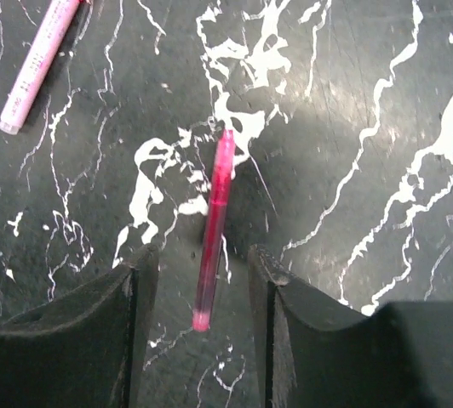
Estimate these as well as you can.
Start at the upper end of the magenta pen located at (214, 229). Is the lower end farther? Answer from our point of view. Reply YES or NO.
YES
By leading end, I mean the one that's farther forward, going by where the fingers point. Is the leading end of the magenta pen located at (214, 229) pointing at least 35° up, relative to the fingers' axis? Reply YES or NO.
YES
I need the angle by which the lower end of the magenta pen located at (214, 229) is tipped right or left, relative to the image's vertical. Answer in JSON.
{"direction": "left", "degrees": 8}
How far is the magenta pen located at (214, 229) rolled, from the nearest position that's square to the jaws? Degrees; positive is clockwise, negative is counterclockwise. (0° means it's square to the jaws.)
10
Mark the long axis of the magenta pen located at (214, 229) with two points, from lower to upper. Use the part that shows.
(200, 331) and (228, 129)
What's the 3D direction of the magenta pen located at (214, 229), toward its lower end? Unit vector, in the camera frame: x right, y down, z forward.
[-0.14, 0.96, 0.25]
